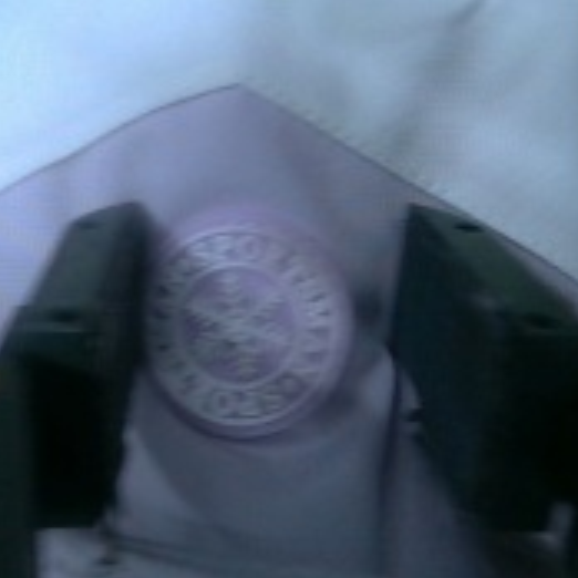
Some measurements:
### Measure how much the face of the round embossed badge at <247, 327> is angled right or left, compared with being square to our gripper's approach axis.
6 degrees left

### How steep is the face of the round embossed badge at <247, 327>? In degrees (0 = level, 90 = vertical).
11 degrees

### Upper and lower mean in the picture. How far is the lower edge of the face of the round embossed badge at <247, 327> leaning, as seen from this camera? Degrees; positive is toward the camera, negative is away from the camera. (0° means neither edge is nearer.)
2

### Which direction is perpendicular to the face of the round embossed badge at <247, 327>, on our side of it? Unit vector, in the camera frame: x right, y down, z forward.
[0.03, -0.09, -1.00]

